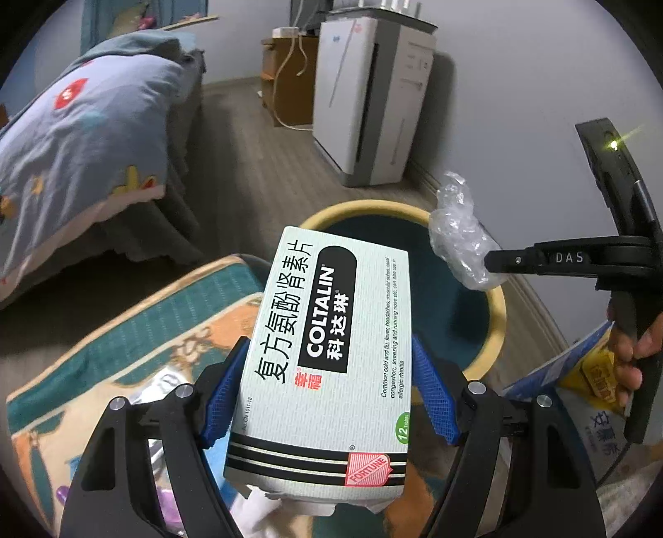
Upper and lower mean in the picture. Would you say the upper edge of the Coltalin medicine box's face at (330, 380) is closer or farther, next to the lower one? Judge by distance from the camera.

Farther

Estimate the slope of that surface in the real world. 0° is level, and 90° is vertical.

4 degrees

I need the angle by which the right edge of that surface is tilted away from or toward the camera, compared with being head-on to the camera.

8 degrees away

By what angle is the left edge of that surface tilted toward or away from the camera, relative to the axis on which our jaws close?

7 degrees toward

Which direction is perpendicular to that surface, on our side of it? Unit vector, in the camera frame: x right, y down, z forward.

x=0.14, y=-0.57, z=-0.81

